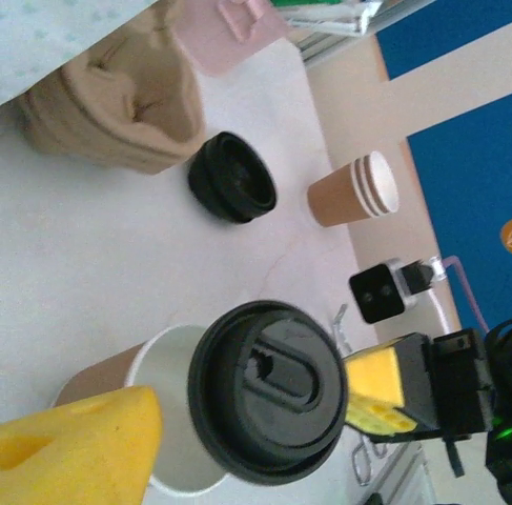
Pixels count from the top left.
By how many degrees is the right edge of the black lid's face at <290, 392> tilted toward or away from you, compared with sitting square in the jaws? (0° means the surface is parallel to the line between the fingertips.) Away by 43 degrees
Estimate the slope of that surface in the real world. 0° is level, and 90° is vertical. 19 degrees
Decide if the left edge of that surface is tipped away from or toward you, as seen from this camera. Toward
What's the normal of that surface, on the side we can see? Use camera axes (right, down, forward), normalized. [0.52, -0.32, -0.79]
